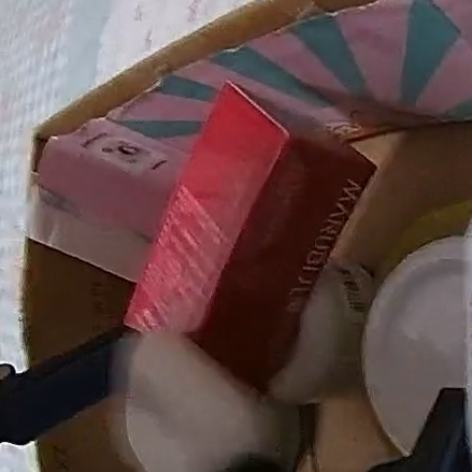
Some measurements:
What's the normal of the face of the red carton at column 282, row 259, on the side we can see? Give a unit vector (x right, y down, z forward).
[0.40, 0.51, -0.76]

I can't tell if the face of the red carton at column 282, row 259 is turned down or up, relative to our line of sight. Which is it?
Down.

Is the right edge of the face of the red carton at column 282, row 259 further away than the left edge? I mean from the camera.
Yep.

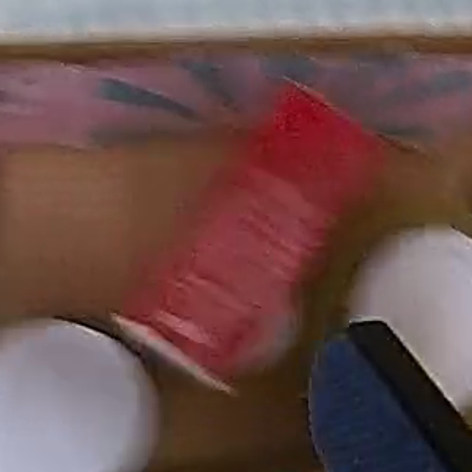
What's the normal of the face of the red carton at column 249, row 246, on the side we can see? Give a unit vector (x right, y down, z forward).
[0.19, -0.17, -0.97]

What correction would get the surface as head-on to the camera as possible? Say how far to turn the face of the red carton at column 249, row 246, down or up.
Turn it 9° down.

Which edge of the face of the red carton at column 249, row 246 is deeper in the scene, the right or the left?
Right.

